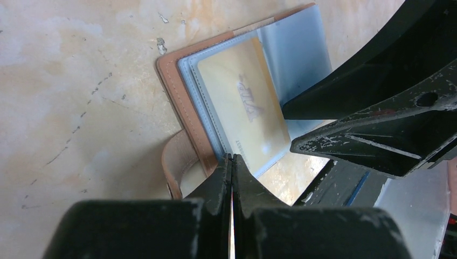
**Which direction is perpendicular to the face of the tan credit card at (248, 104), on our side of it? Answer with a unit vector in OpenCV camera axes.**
[0.59, 0.05, -0.81]

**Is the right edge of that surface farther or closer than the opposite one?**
farther

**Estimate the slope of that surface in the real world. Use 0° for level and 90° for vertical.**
2°

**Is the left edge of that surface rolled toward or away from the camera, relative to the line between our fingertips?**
toward

